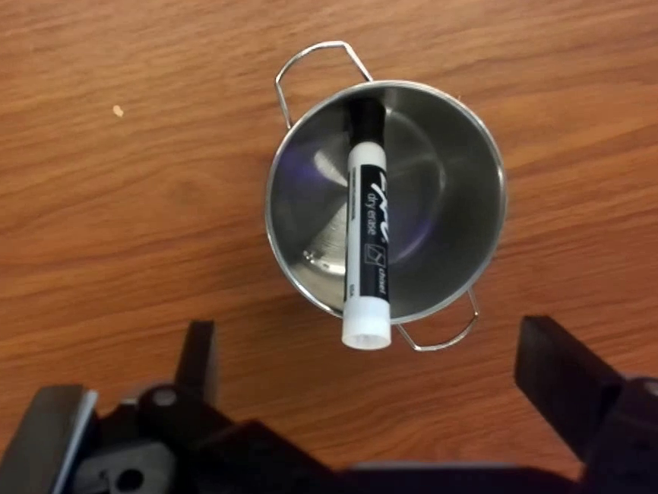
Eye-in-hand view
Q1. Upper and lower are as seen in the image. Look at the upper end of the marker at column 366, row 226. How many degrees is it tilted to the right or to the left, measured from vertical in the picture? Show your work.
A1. Ends: upper column 368, row 98; lower column 364, row 349
Result: 1° right

